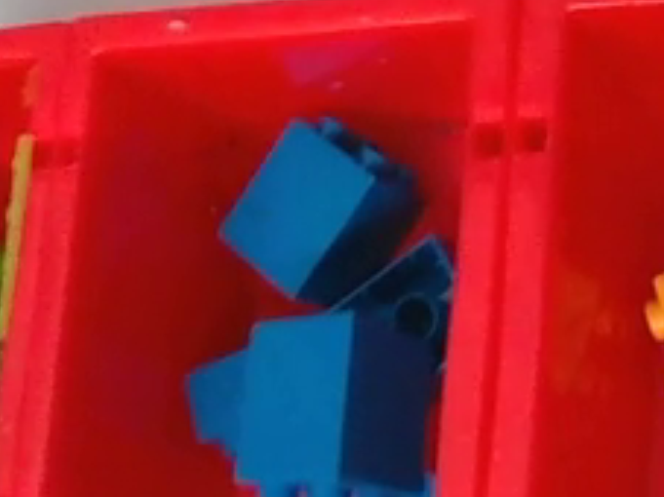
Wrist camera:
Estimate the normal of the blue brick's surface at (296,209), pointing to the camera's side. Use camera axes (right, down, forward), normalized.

[-0.48, -0.20, -0.85]

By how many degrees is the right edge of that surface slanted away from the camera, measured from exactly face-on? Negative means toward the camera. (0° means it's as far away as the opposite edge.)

-32

